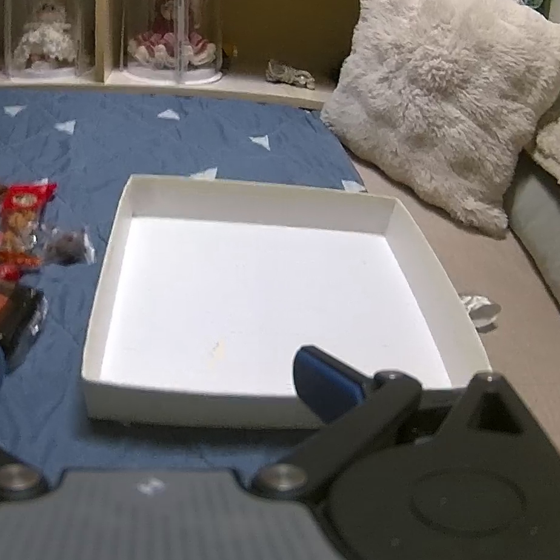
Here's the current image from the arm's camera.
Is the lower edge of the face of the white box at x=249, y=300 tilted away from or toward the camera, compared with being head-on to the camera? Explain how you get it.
Normal (right, down, forward): [0.21, -0.73, -0.65]
Result: toward

